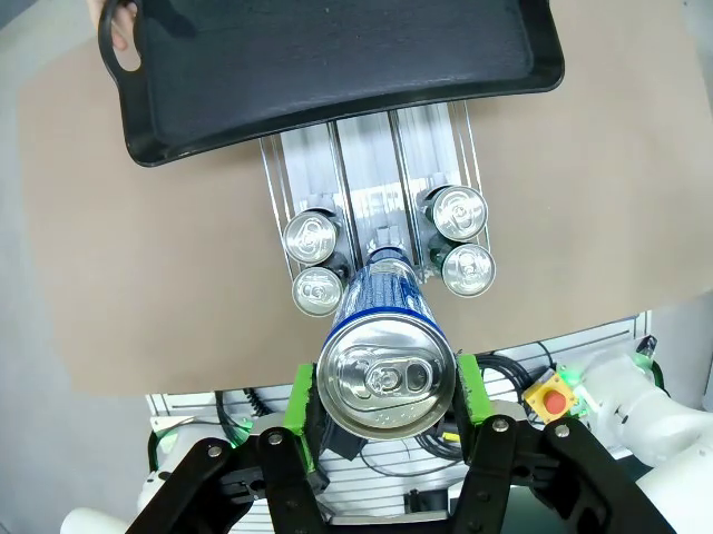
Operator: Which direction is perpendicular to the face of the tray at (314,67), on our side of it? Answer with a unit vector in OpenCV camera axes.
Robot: (-0.01, 0.28, -0.96)
